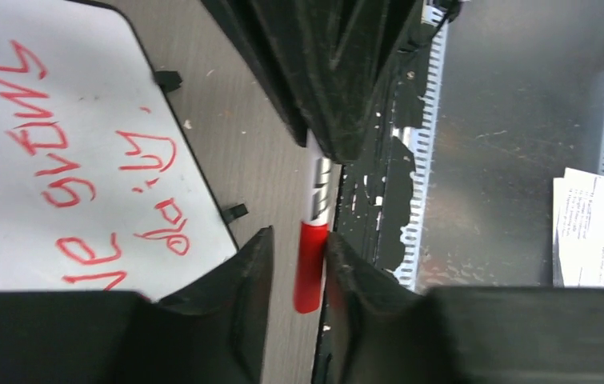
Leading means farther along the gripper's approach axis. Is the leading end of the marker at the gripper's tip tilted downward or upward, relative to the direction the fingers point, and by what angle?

up by 66°

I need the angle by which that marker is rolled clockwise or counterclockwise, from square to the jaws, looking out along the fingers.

CW by 3°

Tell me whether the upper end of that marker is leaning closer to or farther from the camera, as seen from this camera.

closer

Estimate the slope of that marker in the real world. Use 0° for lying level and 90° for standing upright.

25°

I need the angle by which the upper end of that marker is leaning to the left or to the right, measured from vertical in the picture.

right by 5°

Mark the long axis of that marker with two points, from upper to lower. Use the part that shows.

x=321, y=131 and x=307, y=313

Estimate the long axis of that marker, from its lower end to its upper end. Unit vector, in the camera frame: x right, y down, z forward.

[0.05, -0.90, -0.43]

